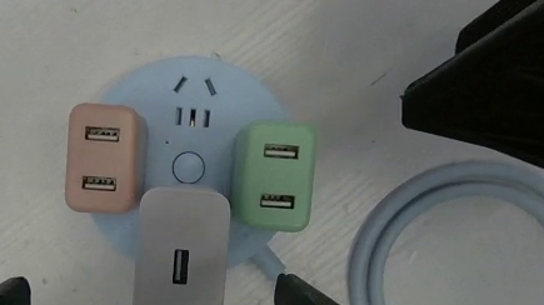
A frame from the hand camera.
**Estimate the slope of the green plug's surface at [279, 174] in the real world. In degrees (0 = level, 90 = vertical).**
1 degree

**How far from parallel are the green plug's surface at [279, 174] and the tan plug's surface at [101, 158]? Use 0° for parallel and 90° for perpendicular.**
2 degrees

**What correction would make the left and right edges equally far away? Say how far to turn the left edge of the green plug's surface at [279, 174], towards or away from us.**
turn it 9 degrees away from us

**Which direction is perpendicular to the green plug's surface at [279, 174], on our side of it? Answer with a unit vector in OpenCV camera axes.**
x=0.15, y=-0.03, z=-0.99

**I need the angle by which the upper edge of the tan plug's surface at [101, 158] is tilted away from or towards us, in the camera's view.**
2 degrees away from us

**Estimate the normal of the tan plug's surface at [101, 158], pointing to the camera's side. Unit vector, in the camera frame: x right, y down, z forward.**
x=0.18, y=-0.05, z=-0.98

